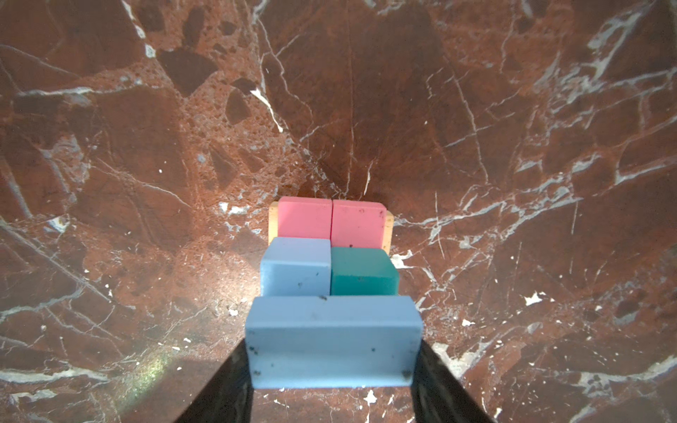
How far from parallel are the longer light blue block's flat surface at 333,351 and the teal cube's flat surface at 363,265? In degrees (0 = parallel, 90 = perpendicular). 88°
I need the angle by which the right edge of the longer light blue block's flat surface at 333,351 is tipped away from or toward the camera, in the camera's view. 3° away
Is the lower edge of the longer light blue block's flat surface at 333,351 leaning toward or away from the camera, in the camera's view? Away
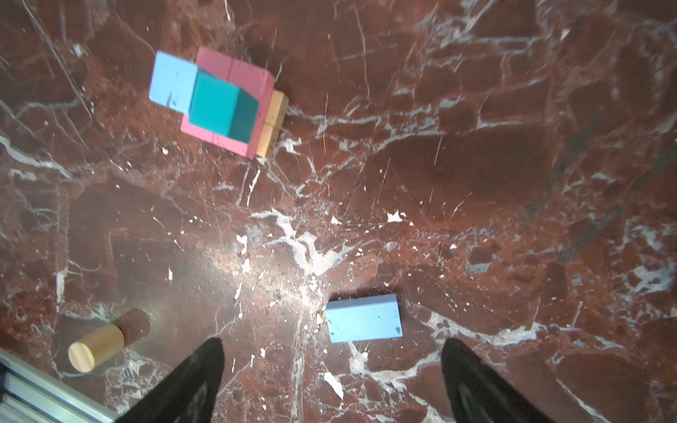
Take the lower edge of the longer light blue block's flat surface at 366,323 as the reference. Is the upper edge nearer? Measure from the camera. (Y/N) Y
